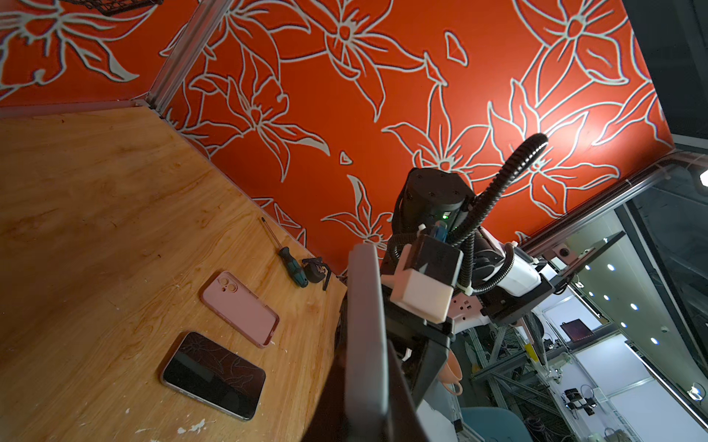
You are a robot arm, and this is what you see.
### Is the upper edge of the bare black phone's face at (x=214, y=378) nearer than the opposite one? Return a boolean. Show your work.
Normal (right, down, forward): x=0.73, y=-0.58, z=-0.36
Result: False

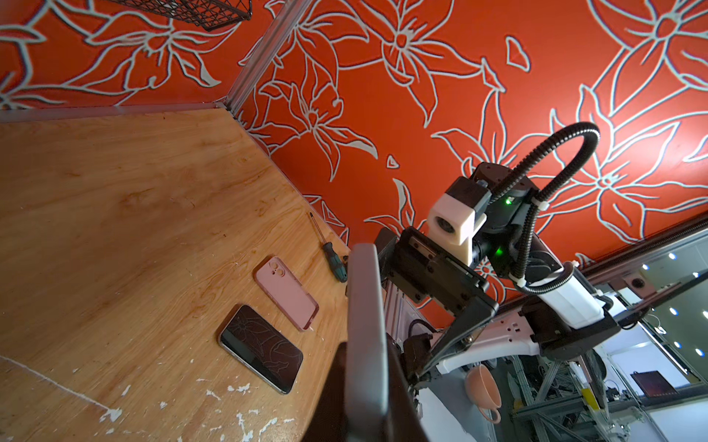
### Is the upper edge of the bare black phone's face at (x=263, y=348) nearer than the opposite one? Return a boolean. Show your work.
Normal (right, down, forward): x=0.71, y=-0.52, z=-0.47
Result: False

